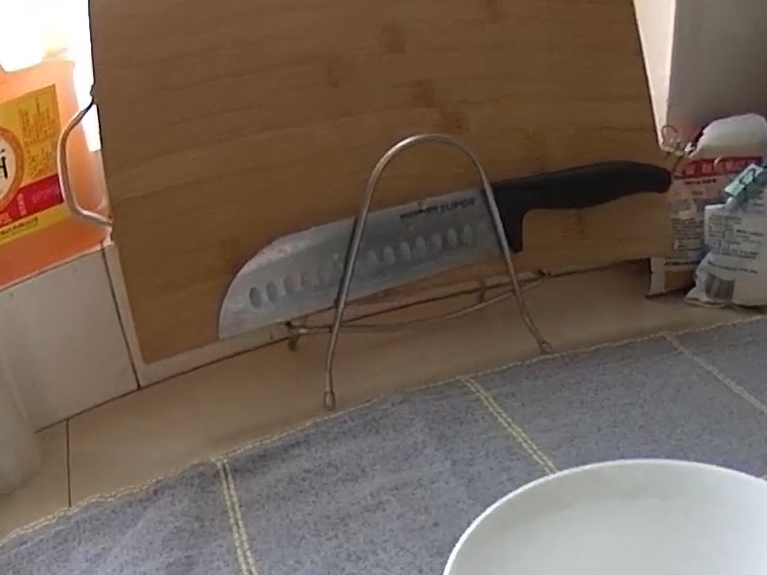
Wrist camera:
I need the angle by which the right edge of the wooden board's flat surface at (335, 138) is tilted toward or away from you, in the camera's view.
13 degrees away from me
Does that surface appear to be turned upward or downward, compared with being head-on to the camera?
upward
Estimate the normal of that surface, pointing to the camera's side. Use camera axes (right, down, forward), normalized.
[0.27, -0.08, -0.96]
